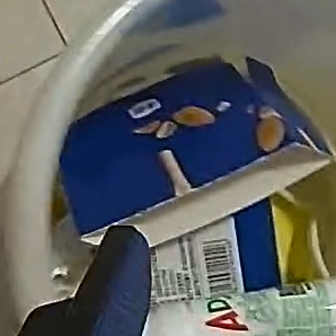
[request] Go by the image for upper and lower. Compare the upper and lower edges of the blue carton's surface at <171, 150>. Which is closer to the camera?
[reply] lower
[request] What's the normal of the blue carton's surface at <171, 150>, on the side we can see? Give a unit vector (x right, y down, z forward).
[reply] (-0.28, -0.63, -0.72)
